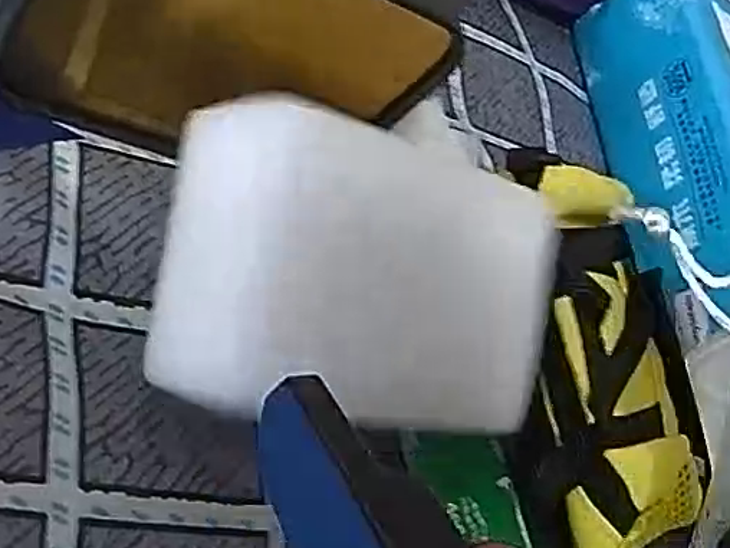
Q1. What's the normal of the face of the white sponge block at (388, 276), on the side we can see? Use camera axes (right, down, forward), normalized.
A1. x=0.58, y=0.03, z=-0.81

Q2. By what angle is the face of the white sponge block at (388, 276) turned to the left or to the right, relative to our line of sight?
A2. right by 37 degrees

